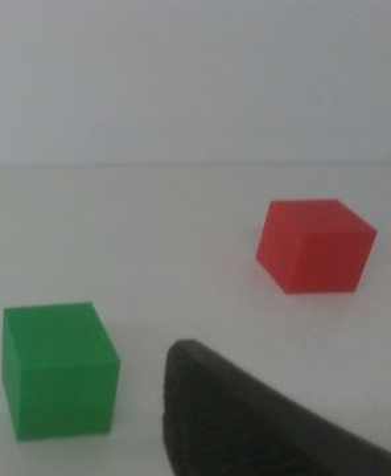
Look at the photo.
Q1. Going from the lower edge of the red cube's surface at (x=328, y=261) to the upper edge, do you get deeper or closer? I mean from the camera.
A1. closer

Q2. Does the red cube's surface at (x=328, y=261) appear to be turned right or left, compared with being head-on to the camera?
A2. right

